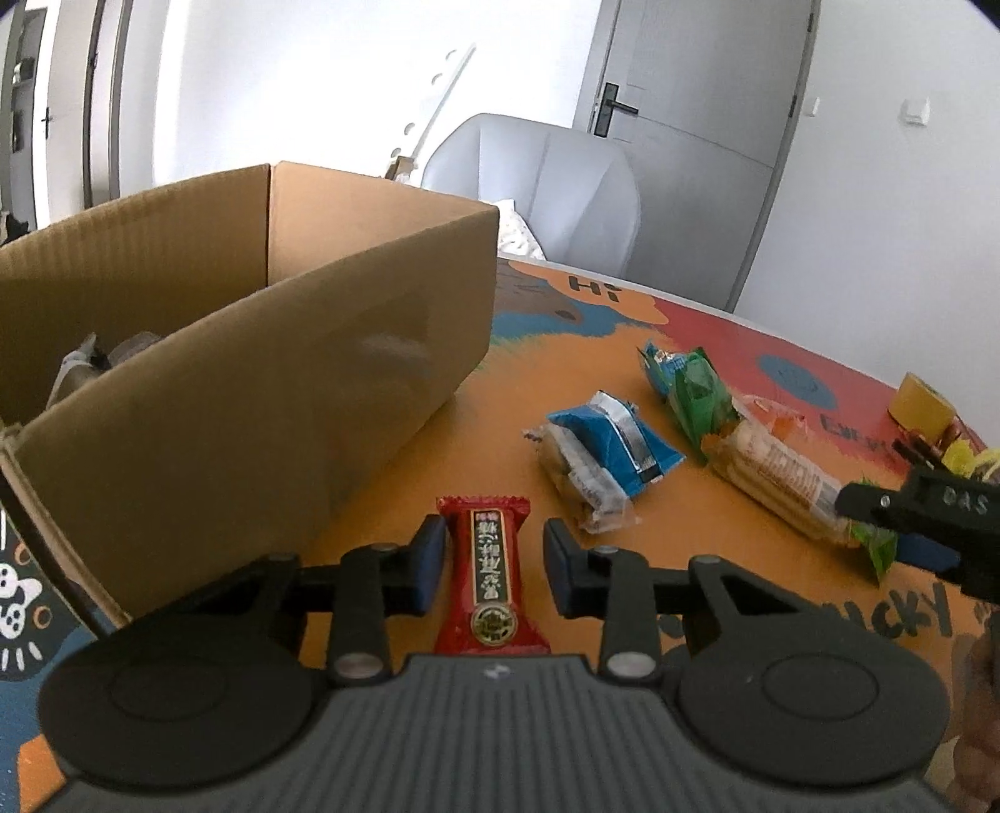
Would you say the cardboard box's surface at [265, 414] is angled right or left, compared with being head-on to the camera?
right

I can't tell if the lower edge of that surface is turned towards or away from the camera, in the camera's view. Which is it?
away

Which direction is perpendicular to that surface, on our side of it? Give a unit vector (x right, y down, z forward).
(0.93, 0.27, -0.26)

